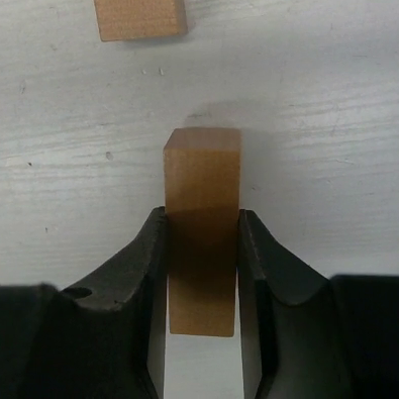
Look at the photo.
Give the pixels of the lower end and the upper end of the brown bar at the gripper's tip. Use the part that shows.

(x=201, y=337) and (x=202, y=127)

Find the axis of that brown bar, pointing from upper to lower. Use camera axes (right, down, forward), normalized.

[0.00, 0.91, 0.41]

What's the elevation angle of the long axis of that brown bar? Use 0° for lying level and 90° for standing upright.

0°

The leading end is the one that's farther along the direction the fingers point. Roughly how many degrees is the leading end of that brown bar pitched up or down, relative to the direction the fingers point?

Up by 59°

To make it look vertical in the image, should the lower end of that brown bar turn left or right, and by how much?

0°

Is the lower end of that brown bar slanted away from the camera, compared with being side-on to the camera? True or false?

True

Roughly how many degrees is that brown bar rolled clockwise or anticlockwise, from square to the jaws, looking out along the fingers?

Clockwise by 1°

